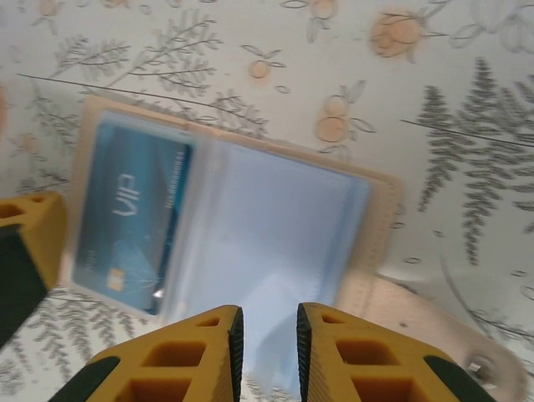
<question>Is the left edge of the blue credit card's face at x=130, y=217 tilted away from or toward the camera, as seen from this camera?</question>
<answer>Away.</answer>
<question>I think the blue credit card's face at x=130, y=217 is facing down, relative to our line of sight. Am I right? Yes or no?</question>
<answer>Yes.</answer>
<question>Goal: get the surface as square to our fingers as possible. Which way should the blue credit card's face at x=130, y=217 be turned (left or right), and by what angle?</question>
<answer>Turn it right by 15°.</answer>
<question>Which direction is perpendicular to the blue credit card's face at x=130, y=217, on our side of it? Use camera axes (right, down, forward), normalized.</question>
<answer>[-0.26, 0.09, -0.96]</answer>
